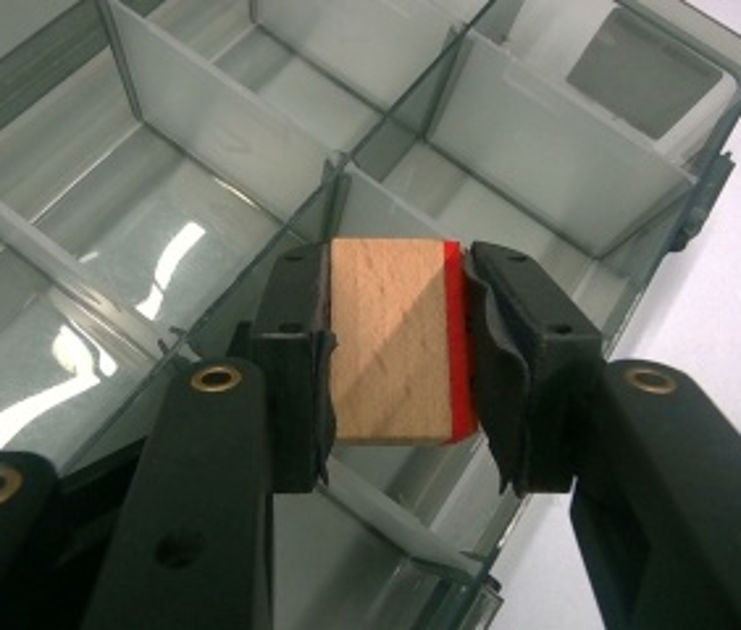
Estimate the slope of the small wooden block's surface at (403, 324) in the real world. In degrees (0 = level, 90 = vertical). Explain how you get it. Normal (right, down, forward): [0.07, 0.07, -1.00]
Up: [0.17, -0.33, -0.93]
Result: 24 degrees.
